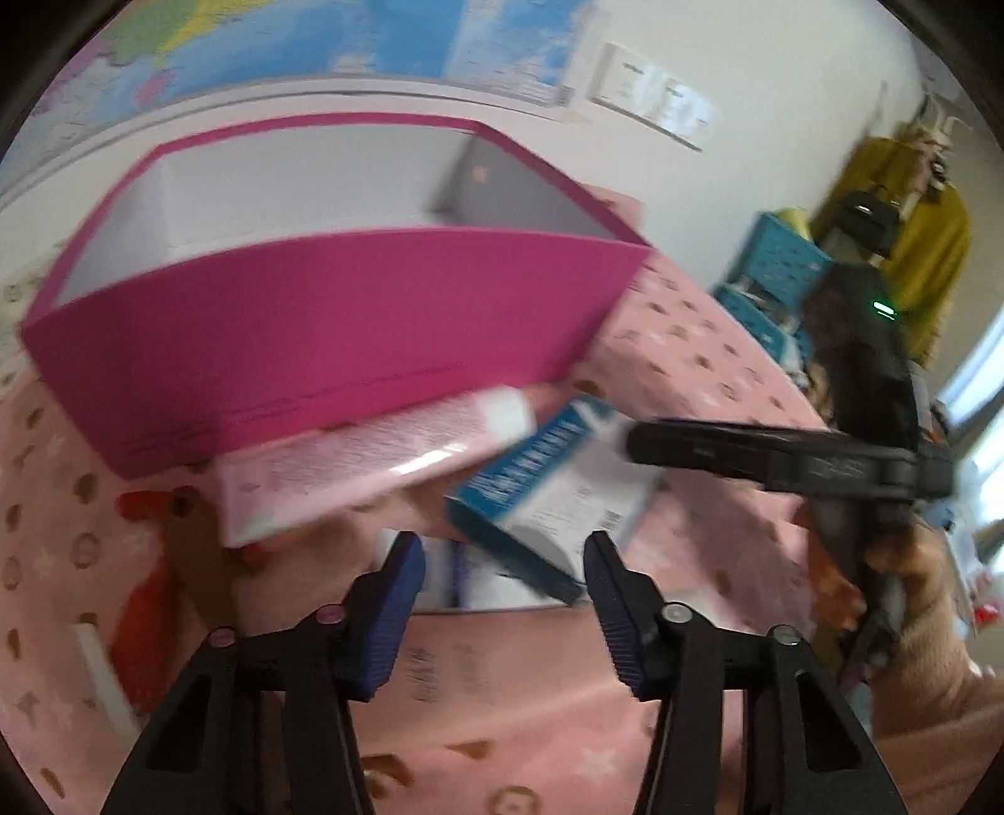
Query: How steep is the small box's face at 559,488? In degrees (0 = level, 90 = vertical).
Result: 9°.
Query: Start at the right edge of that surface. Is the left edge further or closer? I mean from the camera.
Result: Closer.
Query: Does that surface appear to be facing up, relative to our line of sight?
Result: Yes.
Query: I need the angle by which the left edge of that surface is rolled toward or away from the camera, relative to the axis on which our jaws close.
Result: 12° toward.
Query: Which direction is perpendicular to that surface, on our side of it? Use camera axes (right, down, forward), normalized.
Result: [0.21, -0.74, -0.63]
